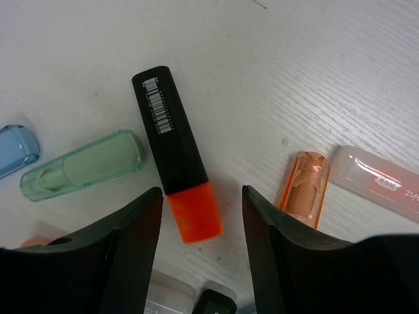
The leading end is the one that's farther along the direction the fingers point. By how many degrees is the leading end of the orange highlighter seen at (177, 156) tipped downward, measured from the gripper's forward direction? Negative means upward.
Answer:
-42
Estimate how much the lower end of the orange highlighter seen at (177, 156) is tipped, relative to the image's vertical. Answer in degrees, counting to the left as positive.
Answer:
-19
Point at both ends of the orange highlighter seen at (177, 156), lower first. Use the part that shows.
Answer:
(205, 239) and (148, 69)
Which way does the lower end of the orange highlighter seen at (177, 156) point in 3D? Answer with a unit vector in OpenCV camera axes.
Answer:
x=0.32, y=0.95, z=0.02
